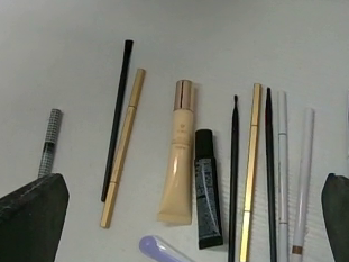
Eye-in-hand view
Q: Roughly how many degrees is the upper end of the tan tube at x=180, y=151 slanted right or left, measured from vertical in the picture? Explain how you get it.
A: Ends: upper x=186, y=80; lower x=175, y=224
Result: 4 deg right
